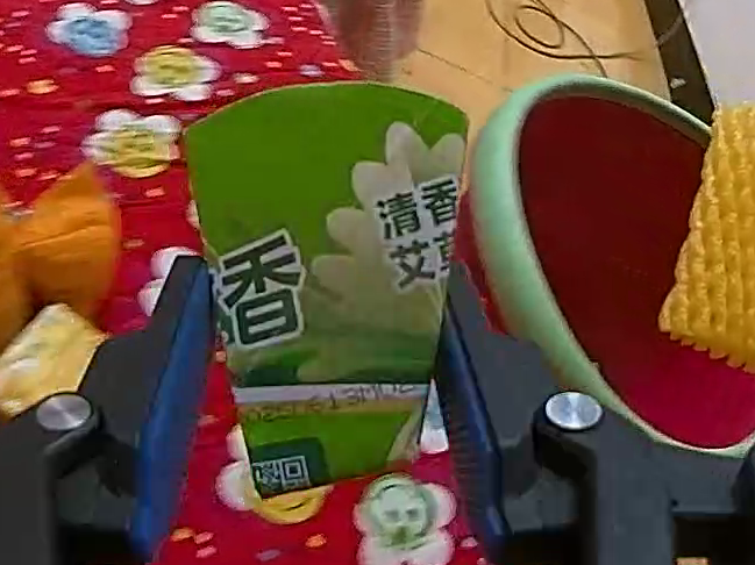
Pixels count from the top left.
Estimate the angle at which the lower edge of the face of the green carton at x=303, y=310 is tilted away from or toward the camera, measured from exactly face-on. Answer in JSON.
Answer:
{"direction": "away", "degrees": 7}
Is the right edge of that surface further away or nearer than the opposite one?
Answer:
nearer
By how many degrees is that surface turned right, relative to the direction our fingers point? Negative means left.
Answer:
-14
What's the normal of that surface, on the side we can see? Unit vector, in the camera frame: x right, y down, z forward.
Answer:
[-0.14, 0.08, -0.99]
